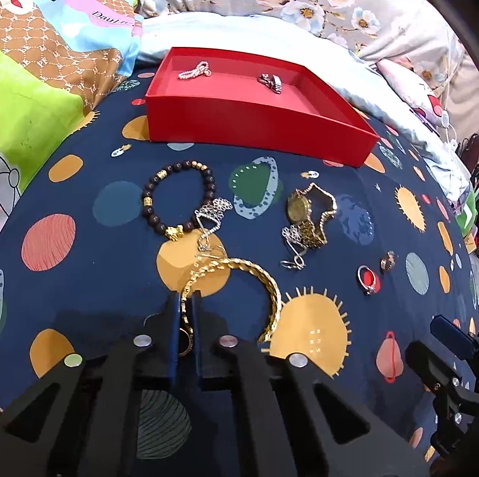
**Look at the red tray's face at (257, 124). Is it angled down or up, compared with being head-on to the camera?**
down

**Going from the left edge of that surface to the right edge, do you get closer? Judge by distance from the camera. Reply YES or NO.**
NO

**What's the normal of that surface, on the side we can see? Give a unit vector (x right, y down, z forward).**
x=0.08, y=0.88, z=-0.47

